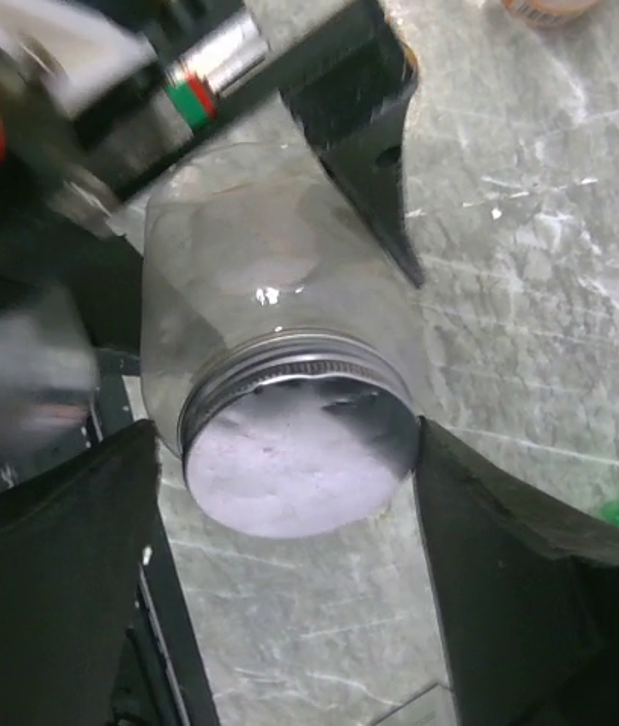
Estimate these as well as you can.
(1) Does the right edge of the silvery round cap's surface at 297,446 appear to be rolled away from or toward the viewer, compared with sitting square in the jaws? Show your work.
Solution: Normal (right, down, forward): (0.16, 0.57, -0.80)
Line between the fingertips: (1.00, 0.00, 0.00)
Result: Away from the viewer
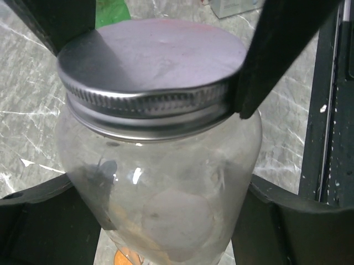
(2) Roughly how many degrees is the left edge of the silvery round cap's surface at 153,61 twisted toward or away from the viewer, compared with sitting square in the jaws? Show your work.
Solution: Normal (right, down, forward): (-0.03, -0.68, -0.73)
Line between the fingertips: (1.00, 0.01, 0.00)
Result: 2° away from the viewer
